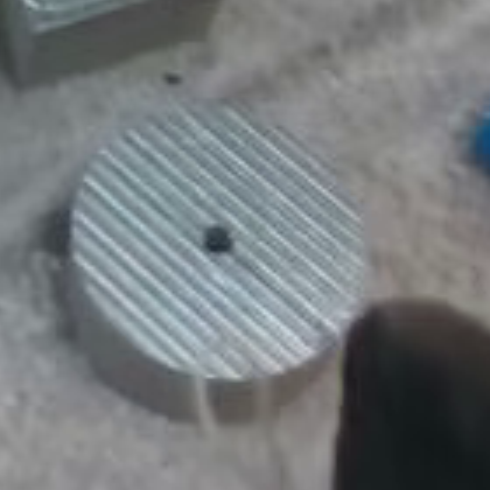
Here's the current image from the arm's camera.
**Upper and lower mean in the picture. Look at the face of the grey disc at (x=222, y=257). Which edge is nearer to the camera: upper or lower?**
Lower

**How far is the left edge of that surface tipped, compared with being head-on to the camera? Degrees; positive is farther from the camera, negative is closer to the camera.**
-8

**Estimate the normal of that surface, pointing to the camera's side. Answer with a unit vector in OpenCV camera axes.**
[0.13, -0.31, -0.94]

